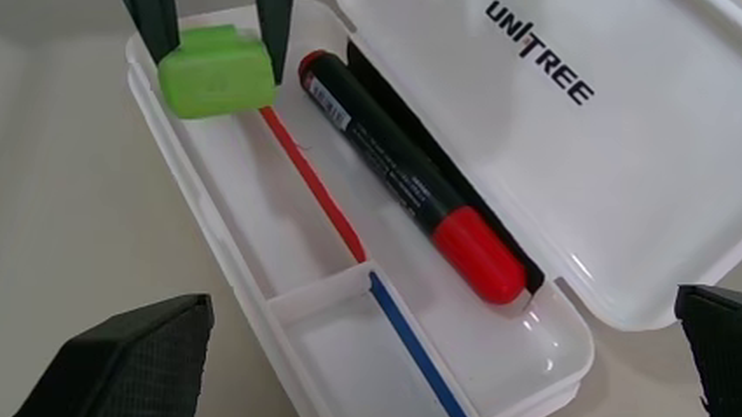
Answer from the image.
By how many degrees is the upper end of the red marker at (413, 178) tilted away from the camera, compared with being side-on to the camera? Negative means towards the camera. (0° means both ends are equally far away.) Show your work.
Ends: upper (306, 56); lower (517, 298)
Axis, lower to upper (right, down, forward): (-0.55, -0.68, 0.48)
Result: 30

